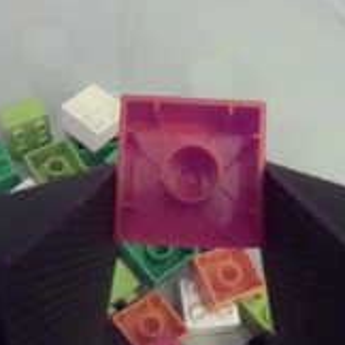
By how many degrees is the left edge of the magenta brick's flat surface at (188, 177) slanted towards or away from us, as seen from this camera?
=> 0°.
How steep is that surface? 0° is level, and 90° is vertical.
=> 31°.
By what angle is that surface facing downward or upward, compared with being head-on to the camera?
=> Upward by 2°.
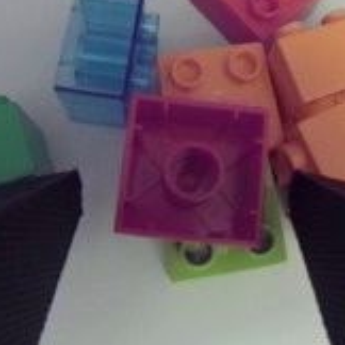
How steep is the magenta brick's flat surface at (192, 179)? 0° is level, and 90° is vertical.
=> 7°.
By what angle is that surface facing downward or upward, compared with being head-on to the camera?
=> Upward by 13°.
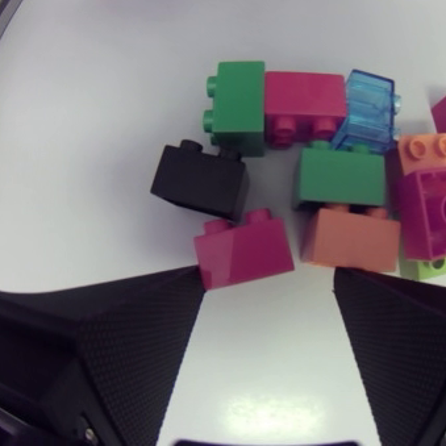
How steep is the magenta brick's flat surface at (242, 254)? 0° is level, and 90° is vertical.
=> 2°.
